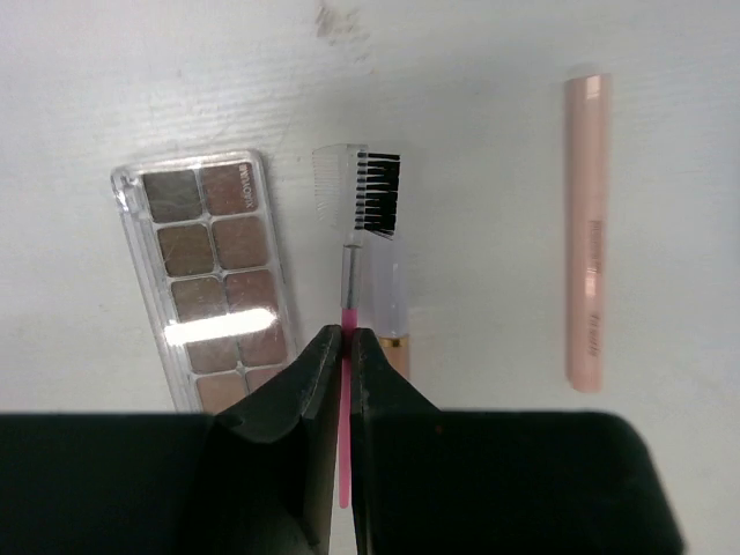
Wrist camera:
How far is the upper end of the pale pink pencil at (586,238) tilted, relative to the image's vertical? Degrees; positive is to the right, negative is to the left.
1
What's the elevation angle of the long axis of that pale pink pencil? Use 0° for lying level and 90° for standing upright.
0°
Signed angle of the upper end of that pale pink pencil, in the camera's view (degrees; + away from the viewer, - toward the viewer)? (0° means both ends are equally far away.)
-16
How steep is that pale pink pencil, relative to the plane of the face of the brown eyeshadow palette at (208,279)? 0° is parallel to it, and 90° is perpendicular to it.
0°
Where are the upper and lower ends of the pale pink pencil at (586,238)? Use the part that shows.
(588,76) and (583,391)
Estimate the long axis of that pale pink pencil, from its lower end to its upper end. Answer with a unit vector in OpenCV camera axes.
(-0.13, -0.94, -0.30)
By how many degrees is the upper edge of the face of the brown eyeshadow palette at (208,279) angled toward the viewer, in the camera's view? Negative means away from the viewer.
18
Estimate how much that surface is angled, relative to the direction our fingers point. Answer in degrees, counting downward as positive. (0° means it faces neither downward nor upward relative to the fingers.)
-32
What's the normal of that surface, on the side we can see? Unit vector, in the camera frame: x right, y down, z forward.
(0.06, 0.30, -0.95)
